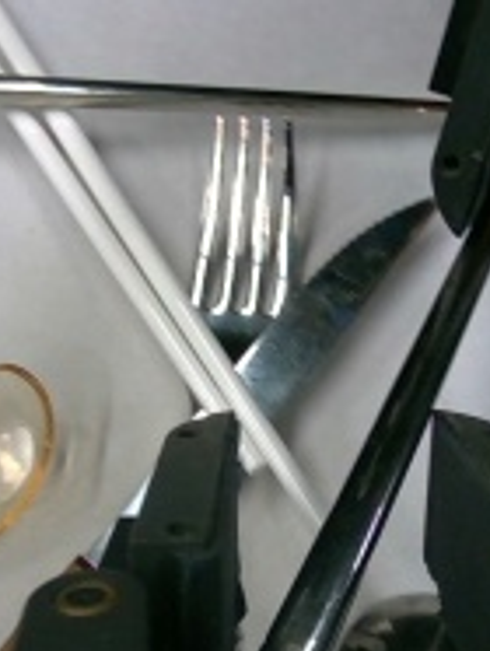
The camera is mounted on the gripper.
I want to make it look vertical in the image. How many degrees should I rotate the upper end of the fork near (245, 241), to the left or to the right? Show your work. Ends: upper (258, 116); lower (234, 358)
Result: turn it to the left by 6°
